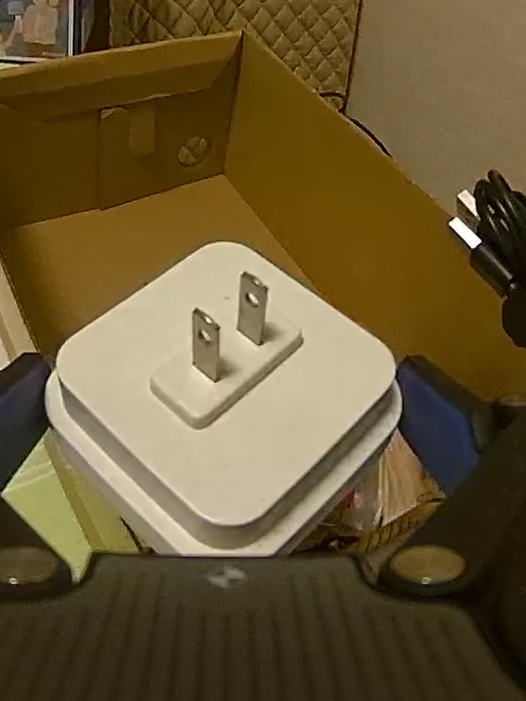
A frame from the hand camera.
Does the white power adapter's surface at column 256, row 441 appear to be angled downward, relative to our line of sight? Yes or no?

no

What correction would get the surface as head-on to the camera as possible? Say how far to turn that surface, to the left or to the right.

turn it left by 7°

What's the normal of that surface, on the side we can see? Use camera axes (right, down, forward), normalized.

x=0.11, y=-0.61, z=-0.79

